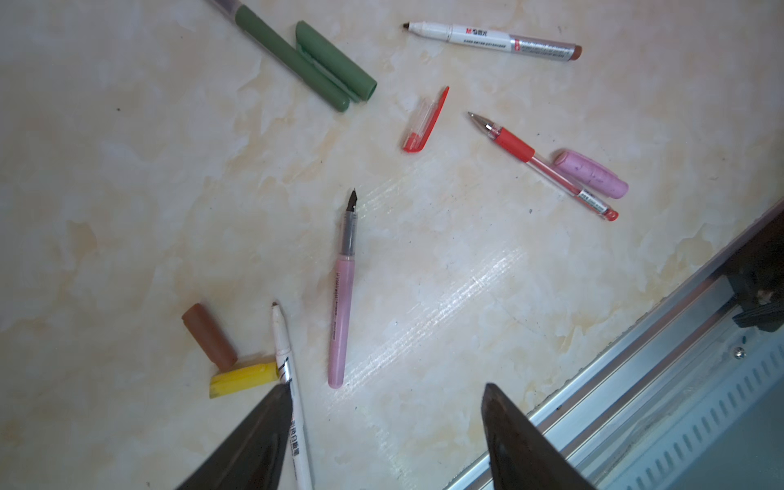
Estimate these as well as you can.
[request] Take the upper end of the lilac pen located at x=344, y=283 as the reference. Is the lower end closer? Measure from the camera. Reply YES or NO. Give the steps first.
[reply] Ends: lower x=334, y=388; upper x=353, y=189
Axis, upper to lower (right, down, forward): x=-0.11, y=0.99, z=0.08
Result: NO
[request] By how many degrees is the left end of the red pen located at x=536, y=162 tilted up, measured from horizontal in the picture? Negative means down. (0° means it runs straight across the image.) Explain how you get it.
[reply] Ends: left x=468, y=112; right x=614, y=220
Result: 36
